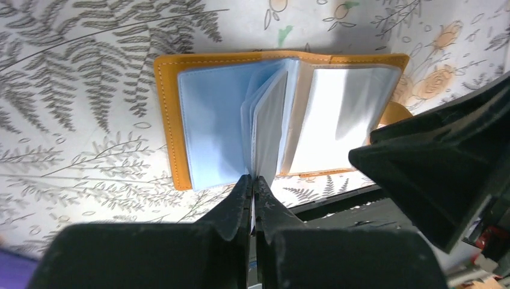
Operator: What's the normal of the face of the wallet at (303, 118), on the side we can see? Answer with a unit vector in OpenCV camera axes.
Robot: x=0.22, y=0.60, z=-0.77
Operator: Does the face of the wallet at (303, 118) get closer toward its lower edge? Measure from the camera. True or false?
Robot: false
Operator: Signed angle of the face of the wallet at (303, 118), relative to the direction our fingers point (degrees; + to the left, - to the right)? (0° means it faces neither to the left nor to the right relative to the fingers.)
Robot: -13
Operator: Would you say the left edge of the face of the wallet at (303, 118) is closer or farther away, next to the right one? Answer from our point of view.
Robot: closer
